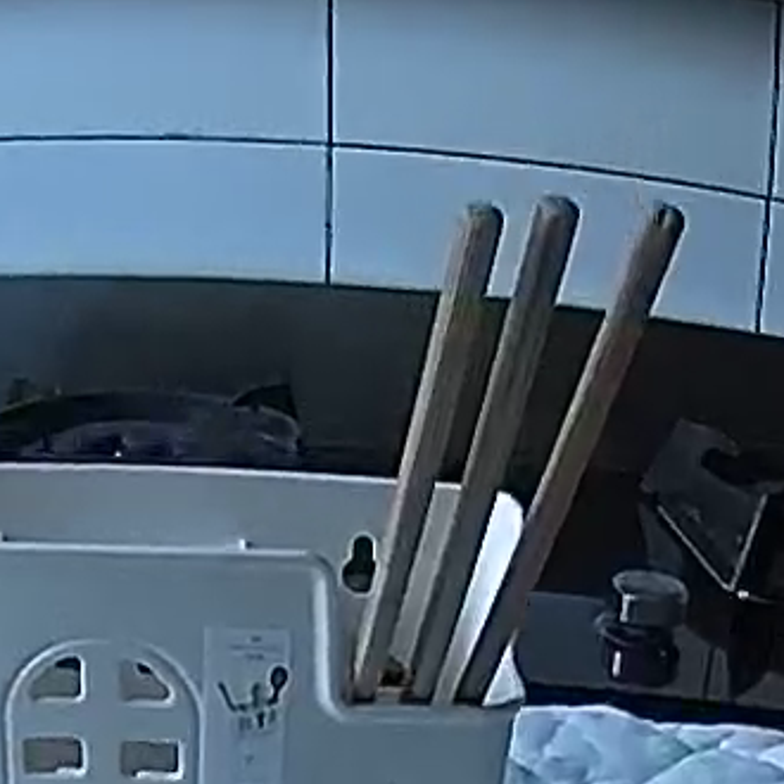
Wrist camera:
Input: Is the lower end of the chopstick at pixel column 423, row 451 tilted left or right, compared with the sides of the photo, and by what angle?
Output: Left by 14 degrees
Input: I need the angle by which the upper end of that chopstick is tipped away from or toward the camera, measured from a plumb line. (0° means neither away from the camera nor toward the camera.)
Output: Toward the camera by 27 degrees
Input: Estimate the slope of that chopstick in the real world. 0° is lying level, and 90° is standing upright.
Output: 62 degrees
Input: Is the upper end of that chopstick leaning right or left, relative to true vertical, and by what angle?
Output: Right by 9 degrees
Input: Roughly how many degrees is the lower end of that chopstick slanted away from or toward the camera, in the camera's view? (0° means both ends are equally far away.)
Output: Away from the camera by 42 degrees
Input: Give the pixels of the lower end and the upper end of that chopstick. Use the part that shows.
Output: column 355, row 701 and column 483, row 203
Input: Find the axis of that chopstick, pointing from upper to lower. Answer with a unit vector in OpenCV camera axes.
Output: (-0.18, 0.76, 0.62)
